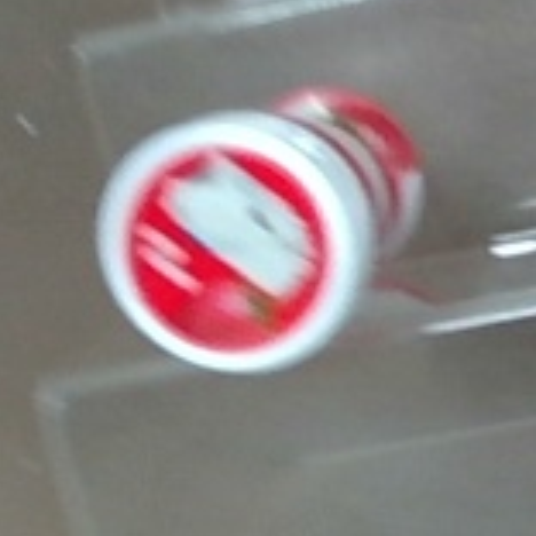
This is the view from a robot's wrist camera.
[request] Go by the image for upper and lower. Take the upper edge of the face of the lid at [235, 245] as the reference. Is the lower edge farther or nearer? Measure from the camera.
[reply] farther
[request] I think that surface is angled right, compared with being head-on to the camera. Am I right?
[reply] no
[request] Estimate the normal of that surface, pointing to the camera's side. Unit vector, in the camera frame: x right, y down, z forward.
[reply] x=-0.29, y=0.24, z=-0.93
